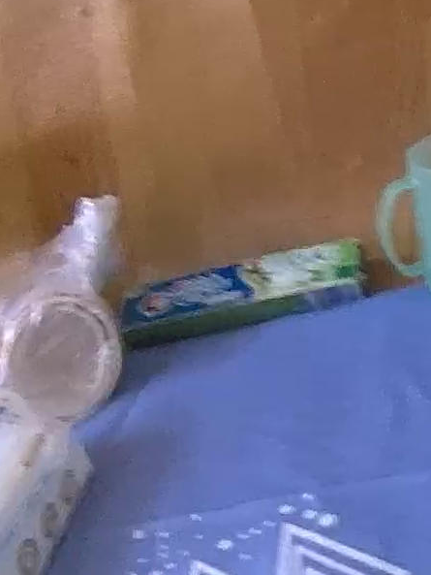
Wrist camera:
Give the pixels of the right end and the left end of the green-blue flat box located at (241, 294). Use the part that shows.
(364, 265) and (120, 327)
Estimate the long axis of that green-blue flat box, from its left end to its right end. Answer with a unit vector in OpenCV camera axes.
(0.92, -0.20, -0.32)
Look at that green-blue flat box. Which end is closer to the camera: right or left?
Right
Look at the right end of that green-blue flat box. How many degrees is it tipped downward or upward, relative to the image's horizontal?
14° up
